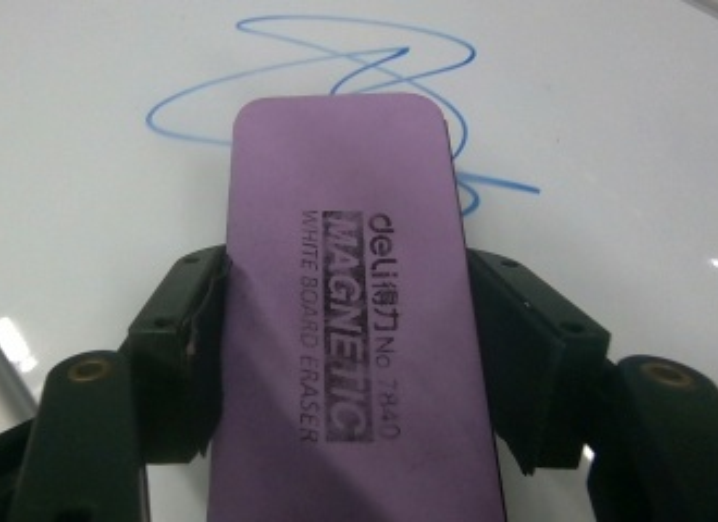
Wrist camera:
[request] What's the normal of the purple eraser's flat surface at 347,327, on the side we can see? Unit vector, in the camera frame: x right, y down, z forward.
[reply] (0.05, -0.37, -0.93)
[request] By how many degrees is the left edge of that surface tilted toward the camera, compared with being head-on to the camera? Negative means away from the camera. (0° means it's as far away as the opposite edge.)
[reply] 1
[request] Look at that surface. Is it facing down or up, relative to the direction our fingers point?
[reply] Up.
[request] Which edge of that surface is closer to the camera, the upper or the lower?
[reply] Lower.
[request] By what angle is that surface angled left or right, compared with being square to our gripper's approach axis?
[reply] Left by 6 deg.
